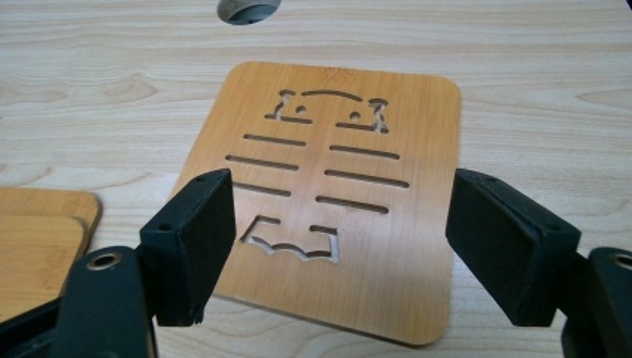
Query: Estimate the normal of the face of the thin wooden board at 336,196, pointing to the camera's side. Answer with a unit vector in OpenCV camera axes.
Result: [-0.10, -0.46, -0.88]
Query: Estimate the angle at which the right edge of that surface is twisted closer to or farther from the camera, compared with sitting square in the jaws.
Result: closer to the camera by 7°
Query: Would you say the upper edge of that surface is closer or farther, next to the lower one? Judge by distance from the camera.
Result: farther
